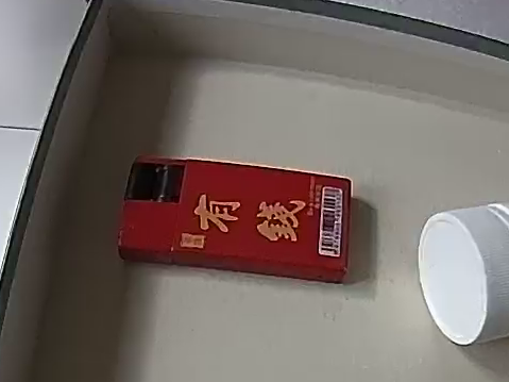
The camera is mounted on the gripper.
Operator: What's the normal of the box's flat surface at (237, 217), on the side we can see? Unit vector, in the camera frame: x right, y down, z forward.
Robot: (0.07, -0.51, -0.86)
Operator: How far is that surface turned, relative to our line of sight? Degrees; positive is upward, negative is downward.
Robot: 28
